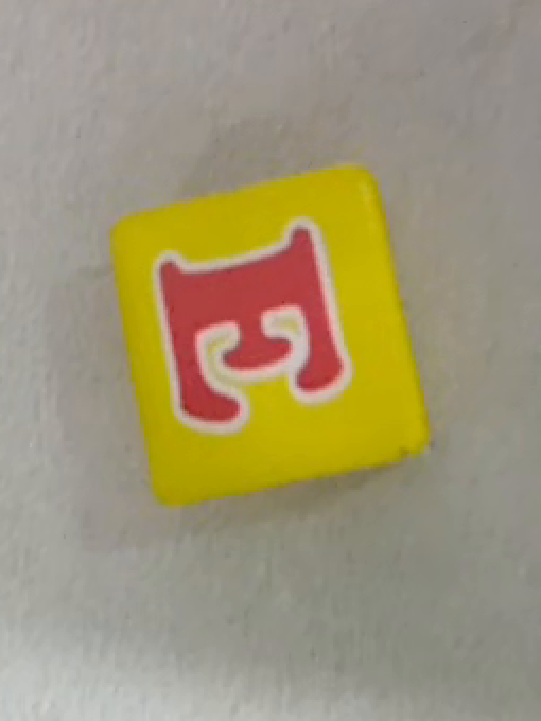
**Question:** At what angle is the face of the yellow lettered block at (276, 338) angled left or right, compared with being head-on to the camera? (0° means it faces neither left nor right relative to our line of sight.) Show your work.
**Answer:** Normal (right, down, forward): [-0.14, -0.03, -0.99]
Result: Left by 8°.

